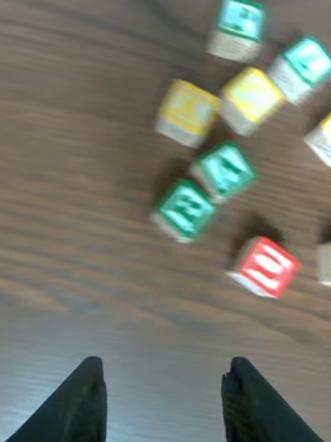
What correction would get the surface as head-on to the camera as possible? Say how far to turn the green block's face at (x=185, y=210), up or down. Turn it 8° down
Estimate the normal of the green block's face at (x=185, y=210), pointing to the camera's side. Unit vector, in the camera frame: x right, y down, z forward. (0.07, -0.11, -0.99)
